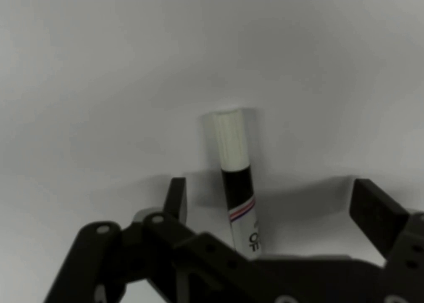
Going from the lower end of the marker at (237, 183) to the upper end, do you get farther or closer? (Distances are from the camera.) Closer
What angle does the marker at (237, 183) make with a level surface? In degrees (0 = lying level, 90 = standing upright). 6 degrees
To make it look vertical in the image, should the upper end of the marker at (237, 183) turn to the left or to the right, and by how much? Turn it to the right by 9 degrees
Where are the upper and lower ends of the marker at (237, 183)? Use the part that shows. (226, 111) and (250, 258)
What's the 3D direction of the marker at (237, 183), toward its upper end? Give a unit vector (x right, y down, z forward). x=-0.17, y=-0.96, z=-0.21
